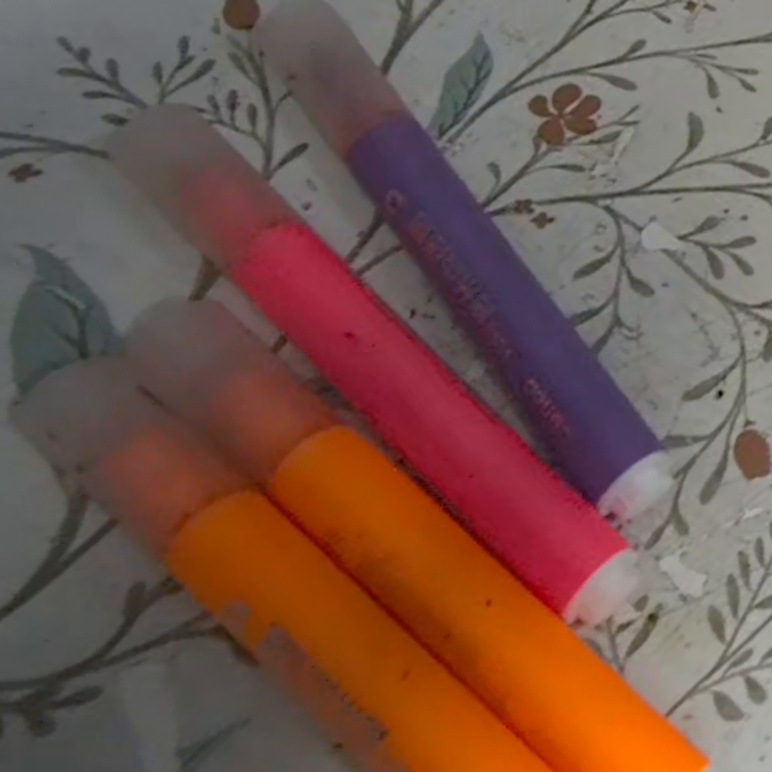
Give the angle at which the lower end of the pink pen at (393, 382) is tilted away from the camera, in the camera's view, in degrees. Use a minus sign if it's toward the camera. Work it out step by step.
Ends: lower (622, 612); upper (129, 118)
Axis, upper to lower (right, down, forward): [0.60, 0.70, -0.39]
Result: -24

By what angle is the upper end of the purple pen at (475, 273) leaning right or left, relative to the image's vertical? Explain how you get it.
Ends: upper (277, 6); lower (653, 513)
Result: Left by 37°

